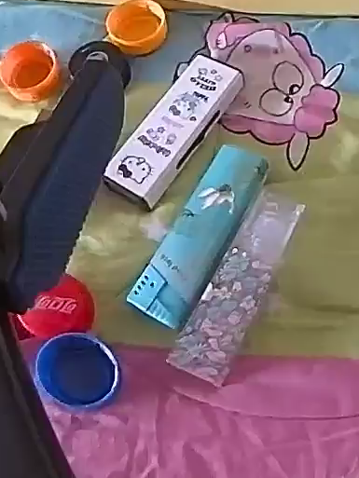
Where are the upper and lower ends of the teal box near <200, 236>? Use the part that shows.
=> <248, 149> and <152, 320>
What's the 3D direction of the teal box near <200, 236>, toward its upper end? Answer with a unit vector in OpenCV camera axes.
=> (0.48, -0.85, 0.21)
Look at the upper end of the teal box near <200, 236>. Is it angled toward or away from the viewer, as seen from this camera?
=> Away from the viewer.
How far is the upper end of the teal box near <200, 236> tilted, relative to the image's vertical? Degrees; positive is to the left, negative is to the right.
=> -29
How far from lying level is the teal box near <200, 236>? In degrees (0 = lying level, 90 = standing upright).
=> 1°.
